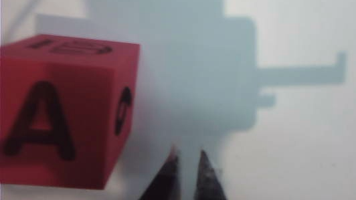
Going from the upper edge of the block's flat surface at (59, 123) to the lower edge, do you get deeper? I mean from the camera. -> yes
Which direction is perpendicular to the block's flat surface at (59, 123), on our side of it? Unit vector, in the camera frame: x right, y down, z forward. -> [-0.03, 0.33, -0.94]
